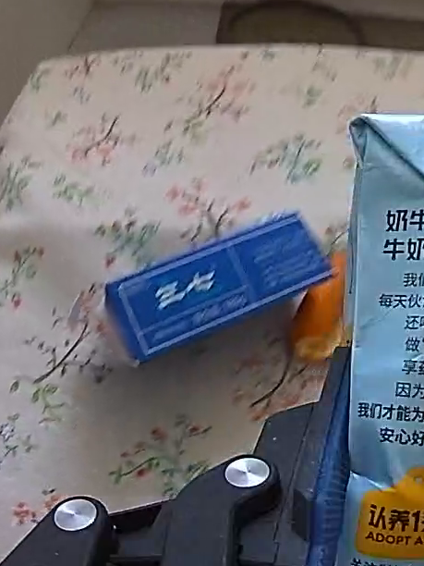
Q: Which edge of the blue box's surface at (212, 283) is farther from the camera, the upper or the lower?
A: the upper edge
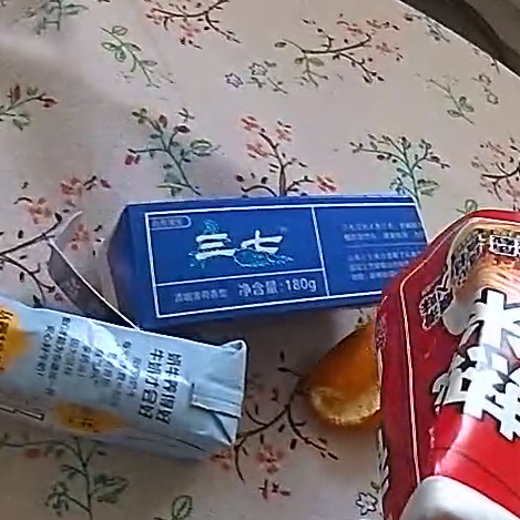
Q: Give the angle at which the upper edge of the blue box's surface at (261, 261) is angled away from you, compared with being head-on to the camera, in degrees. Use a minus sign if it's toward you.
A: 17
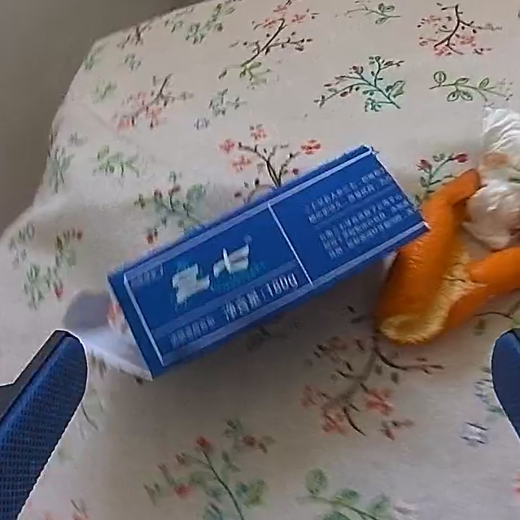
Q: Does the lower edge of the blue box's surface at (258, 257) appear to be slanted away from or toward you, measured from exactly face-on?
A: toward me
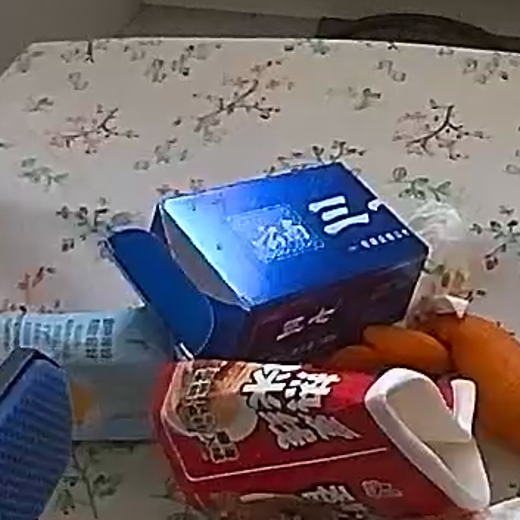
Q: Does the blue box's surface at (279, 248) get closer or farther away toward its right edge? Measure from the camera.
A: farther away
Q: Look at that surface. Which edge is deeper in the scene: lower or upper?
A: the upper edge
